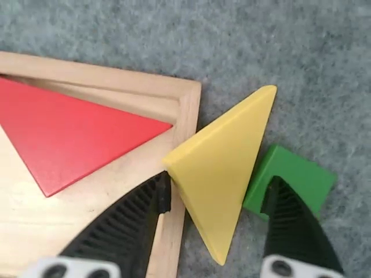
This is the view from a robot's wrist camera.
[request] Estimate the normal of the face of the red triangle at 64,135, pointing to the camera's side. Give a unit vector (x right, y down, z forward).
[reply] x=0.04, y=0.04, z=-1.00
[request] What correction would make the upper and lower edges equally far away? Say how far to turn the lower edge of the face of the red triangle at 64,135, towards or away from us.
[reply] Turn it towards us by 2 degrees.
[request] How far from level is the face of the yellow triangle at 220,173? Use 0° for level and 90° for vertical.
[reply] 22 degrees.
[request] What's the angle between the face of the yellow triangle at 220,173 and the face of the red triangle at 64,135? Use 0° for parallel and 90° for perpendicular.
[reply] 22 degrees.
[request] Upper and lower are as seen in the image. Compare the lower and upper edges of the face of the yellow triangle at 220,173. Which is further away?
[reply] Lower.
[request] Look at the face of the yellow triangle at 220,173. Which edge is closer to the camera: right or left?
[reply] Left.
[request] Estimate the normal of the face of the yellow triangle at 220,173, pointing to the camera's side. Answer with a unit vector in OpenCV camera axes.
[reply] x=0.39, y=0.17, z=-0.91
